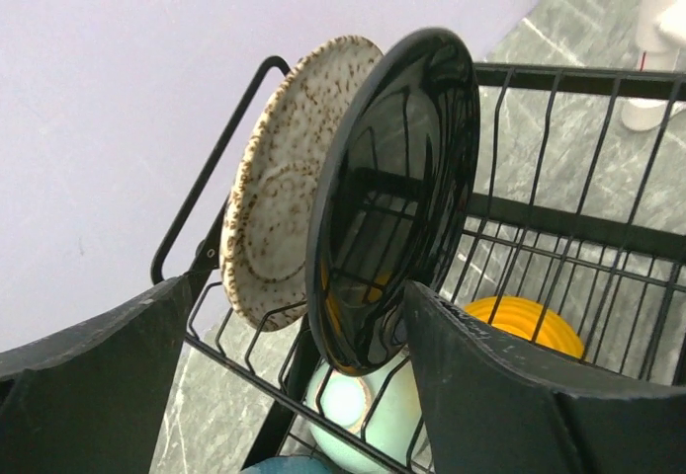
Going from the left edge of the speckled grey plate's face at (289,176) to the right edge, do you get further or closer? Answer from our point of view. further
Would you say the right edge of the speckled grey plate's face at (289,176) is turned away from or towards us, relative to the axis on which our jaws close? away from us
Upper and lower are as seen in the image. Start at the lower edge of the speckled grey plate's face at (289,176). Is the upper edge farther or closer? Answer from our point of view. closer
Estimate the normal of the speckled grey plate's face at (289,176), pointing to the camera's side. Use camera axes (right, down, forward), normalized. [0.81, 0.25, -0.54]
